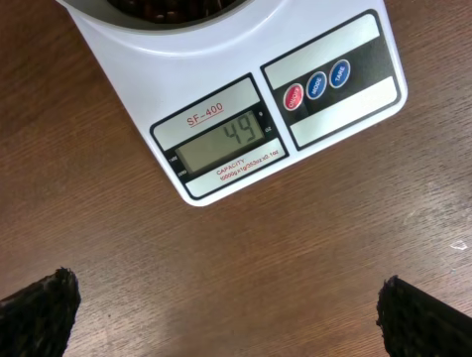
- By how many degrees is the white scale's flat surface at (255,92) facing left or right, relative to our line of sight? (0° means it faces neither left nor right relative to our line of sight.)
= Right by 5°
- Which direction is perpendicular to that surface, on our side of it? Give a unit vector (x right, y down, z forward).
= [0.04, 0.36, -0.93]
